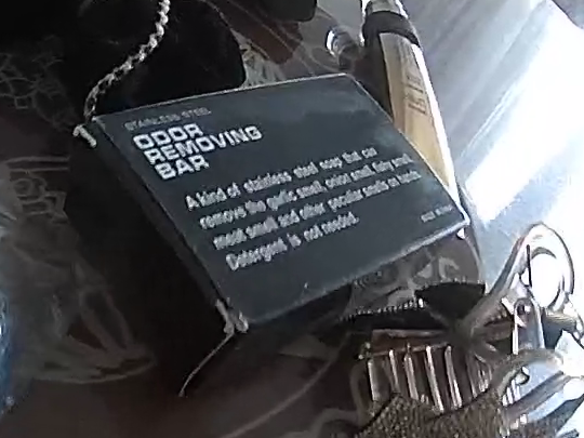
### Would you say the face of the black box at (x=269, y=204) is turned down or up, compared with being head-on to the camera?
Up

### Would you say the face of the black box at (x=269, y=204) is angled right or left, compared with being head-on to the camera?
Right

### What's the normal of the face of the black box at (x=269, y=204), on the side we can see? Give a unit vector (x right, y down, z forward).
(0.48, -0.59, -0.65)

